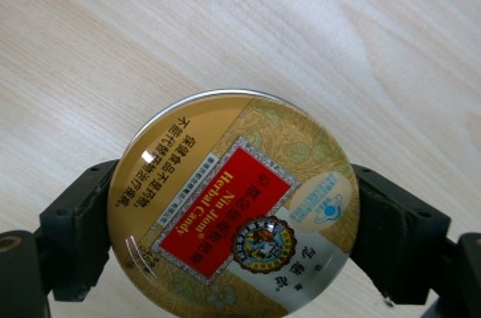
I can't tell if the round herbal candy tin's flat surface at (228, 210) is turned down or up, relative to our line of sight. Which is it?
down
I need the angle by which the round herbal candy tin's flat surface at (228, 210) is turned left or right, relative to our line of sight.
right by 5 deg
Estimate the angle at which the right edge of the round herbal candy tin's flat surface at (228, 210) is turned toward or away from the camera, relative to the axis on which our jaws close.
toward by 1 deg
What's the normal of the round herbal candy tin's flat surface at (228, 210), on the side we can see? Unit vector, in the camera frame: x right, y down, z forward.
x=0.13, y=0.21, z=-0.97
